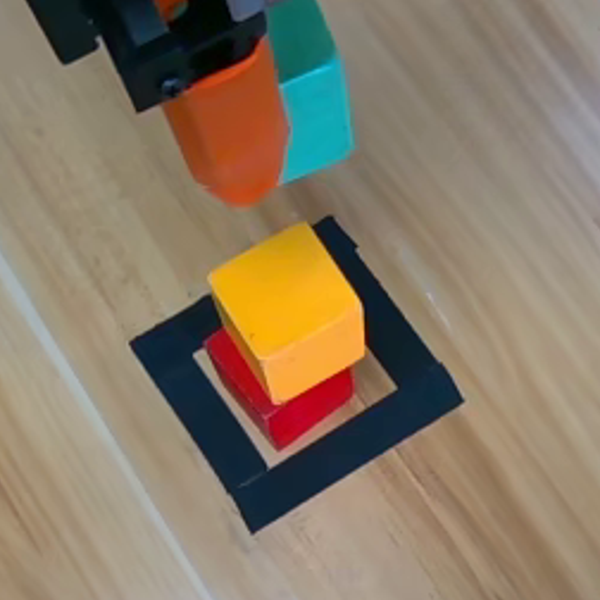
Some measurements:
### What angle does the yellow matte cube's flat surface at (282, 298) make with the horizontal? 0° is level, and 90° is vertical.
3 degrees

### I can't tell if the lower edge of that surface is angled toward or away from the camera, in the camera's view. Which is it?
Toward

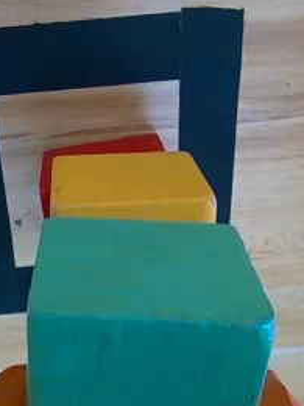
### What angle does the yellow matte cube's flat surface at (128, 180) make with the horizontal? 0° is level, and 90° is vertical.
85 degrees

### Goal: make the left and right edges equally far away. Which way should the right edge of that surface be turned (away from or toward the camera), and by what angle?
Turn it away from the camera by 2 degrees

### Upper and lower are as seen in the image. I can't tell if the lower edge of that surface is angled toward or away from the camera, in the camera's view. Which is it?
Toward

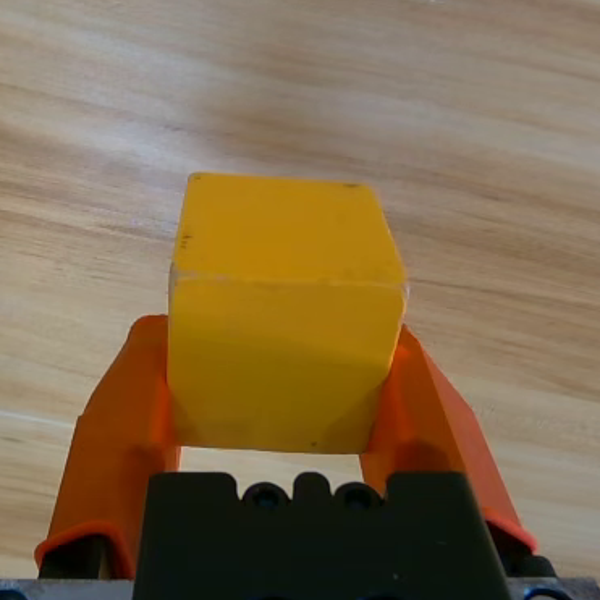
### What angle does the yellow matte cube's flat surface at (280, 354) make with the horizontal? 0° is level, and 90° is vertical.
4 degrees

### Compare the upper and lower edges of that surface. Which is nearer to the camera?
Upper

